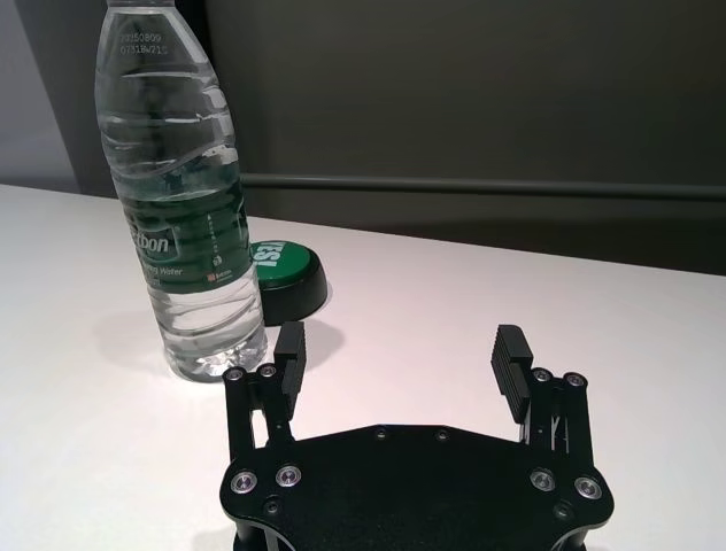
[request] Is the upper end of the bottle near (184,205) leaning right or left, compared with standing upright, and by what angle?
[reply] right by 2 deg
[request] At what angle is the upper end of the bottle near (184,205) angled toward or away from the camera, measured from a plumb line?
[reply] away by 2 deg
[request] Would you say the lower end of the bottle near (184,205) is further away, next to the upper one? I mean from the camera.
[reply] yes
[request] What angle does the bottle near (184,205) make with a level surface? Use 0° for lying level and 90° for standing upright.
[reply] 87 deg
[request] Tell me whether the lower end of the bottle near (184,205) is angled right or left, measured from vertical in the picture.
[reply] right
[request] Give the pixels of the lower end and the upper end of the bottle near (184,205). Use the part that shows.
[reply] (218,379) and (145,0)
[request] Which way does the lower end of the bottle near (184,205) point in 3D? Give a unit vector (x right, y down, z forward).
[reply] x=0.00, y=0.89, z=0.45
